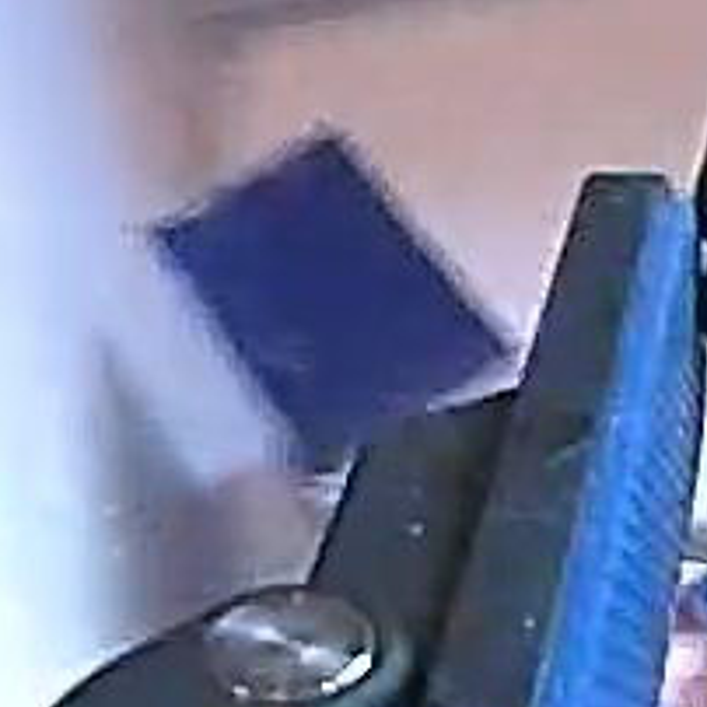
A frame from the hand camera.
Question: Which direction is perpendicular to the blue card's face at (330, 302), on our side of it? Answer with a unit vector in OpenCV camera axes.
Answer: (-0.28, -0.51, -0.81)

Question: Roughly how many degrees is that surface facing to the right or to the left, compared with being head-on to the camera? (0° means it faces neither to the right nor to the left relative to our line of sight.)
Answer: 20 degrees left.

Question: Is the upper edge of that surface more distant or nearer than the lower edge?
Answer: More distant.

